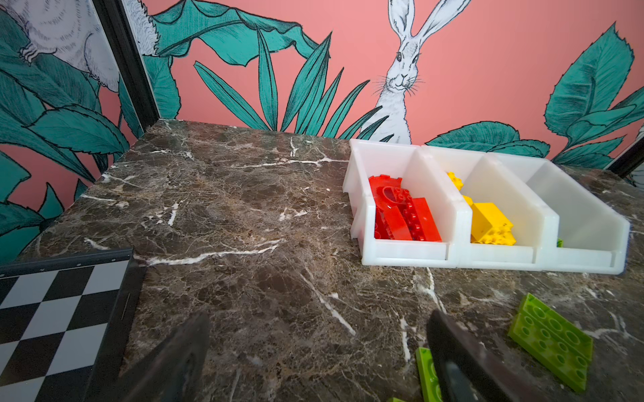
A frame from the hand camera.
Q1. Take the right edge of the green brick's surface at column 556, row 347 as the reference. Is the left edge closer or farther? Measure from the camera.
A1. Closer.

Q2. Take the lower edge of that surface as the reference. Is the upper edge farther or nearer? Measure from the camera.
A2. Farther.

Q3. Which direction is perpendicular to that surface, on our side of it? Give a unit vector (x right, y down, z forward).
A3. [0.10, -0.73, -0.68]

